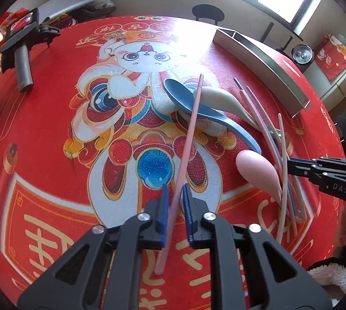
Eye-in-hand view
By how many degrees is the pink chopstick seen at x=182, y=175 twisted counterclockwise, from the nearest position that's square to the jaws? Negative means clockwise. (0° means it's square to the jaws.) -15
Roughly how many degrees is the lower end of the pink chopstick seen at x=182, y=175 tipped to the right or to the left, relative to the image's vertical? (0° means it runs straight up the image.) left by 12°
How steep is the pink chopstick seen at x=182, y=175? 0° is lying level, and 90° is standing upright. 6°
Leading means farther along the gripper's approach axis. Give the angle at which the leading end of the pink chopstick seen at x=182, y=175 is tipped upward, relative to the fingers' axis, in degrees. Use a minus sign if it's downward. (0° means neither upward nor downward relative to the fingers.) 56
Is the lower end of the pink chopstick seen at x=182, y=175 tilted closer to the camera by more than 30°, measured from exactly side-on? nope
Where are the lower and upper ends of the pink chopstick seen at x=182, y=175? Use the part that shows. x=158, y=274 and x=201, y=73
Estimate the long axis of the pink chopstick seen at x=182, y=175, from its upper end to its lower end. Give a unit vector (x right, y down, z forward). x=-0.22, y=0.93, z=-0.30
